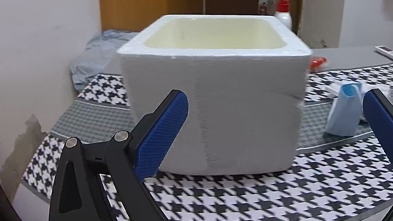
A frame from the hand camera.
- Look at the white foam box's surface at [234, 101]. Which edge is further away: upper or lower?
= Lower
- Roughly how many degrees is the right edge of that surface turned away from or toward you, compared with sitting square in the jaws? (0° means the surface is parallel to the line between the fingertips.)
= 14° away
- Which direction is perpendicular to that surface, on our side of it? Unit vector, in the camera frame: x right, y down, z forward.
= [-0.09, 0.60, -0.80]
